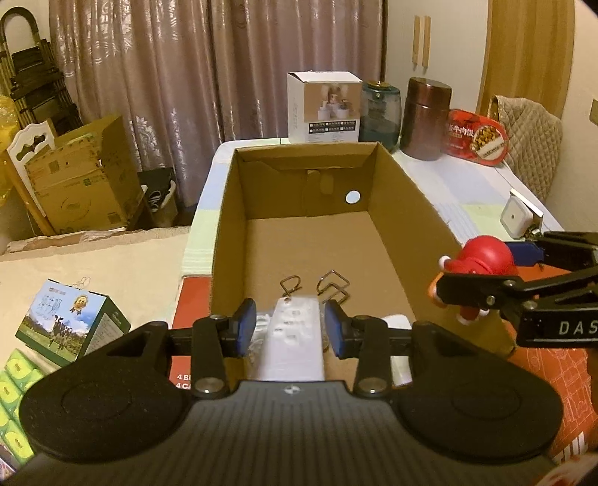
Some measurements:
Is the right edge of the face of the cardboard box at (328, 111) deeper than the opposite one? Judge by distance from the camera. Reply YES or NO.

YES

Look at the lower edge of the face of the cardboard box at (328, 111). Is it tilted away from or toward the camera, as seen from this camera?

Away

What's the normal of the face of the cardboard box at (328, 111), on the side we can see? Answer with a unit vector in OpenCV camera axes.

(0.27, 0.66, -0.70)

